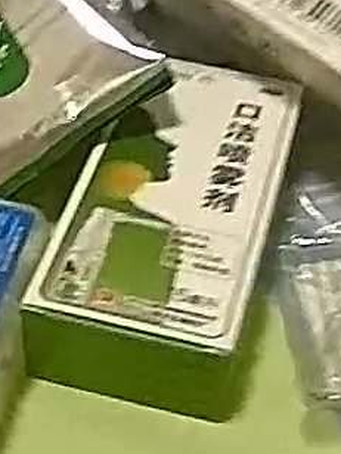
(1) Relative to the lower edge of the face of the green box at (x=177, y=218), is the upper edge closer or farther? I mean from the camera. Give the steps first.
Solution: Normal (right, down, forward): (0.05, -0.70, -0.71)
Result: farther
